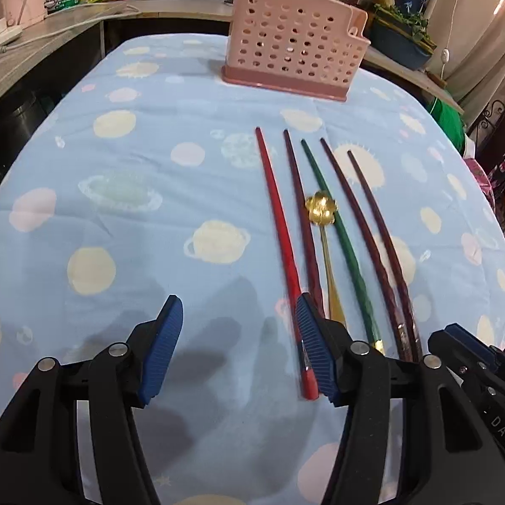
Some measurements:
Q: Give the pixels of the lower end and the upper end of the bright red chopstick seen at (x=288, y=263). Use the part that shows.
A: (x=308, y=400) and (x=258, y=127)
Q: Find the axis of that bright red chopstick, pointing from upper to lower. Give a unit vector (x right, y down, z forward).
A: (0.12, 0.90, -0.42)
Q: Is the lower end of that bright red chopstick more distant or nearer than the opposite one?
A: Nearer.
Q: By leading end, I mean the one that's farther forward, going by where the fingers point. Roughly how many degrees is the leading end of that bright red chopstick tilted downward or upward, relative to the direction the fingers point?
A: 44° up.
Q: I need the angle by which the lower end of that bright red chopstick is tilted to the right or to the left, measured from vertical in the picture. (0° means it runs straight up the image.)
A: 10° right.
